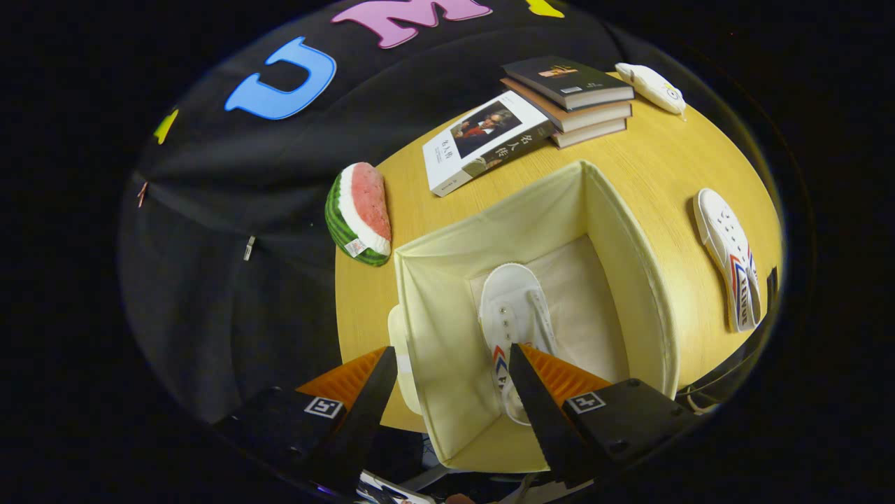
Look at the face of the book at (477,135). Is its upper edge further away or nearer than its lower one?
Further away
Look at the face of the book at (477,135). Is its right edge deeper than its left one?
No
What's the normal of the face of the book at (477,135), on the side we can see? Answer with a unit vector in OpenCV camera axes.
x=-0.65, y=-0.21, z=-0.73
